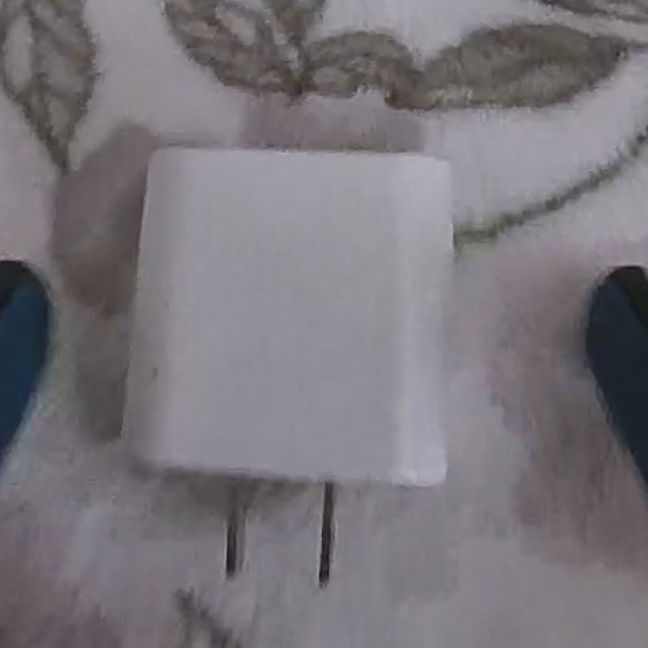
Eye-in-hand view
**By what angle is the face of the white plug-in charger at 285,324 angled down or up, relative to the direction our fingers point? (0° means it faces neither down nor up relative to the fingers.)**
39 degrees up

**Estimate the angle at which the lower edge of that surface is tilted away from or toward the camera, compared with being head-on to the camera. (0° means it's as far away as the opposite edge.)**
6 degrees toward the camera

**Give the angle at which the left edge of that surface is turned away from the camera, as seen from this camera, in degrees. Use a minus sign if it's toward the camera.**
7

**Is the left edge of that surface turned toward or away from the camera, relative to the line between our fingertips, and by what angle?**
5 degrees away from the camera

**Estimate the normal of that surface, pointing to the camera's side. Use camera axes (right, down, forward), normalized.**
(-0.07, -0.10, -0.99)

